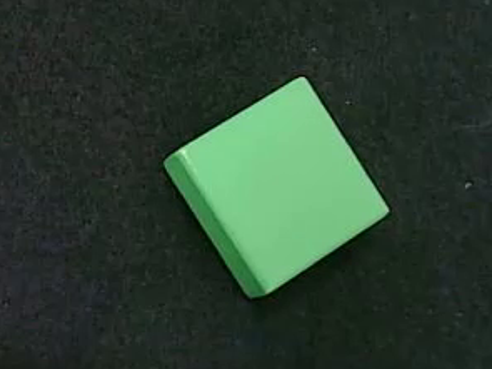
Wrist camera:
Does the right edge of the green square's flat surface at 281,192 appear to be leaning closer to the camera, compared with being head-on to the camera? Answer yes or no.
No.
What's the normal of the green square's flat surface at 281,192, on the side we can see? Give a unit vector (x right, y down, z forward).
x=0.48, y=-0.24, z=-0.84
